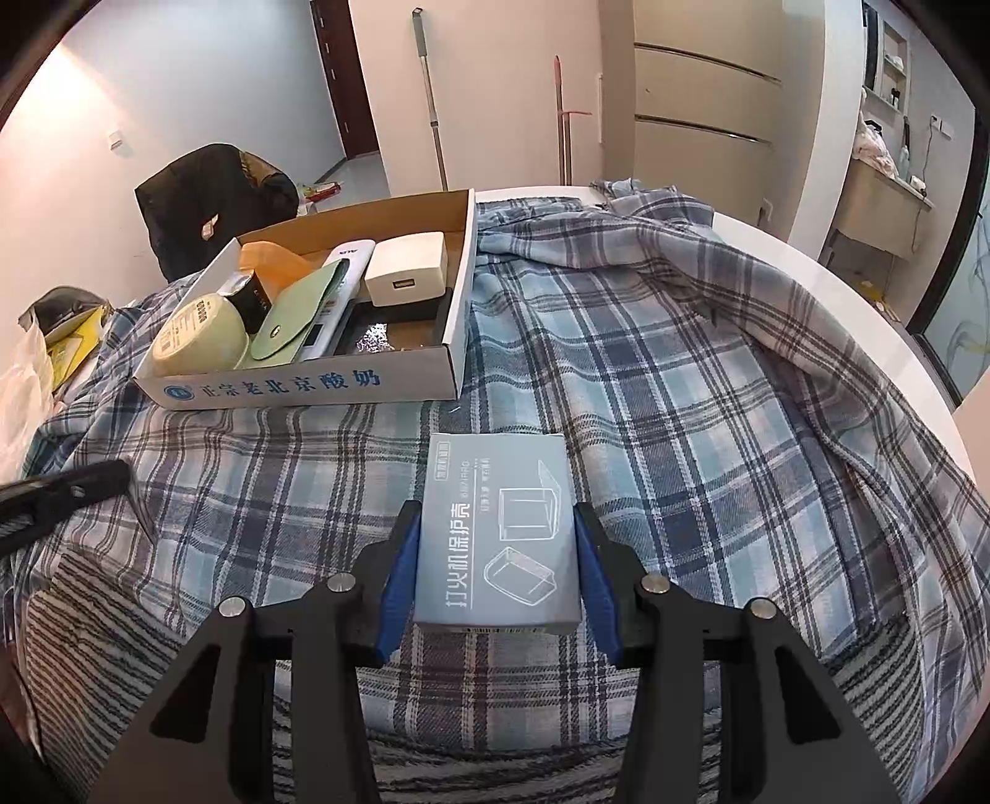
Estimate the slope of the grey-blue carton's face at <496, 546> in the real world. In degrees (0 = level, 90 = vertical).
5°.
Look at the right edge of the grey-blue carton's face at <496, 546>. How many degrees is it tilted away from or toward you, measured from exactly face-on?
0°.
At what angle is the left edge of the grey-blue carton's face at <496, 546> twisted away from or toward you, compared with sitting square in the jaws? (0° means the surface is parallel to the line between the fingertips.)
0°.
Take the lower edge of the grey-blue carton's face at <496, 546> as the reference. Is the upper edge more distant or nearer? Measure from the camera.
More distant.
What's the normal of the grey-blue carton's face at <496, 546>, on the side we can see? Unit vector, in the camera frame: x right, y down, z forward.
(0.00, -0.61, -0.79)
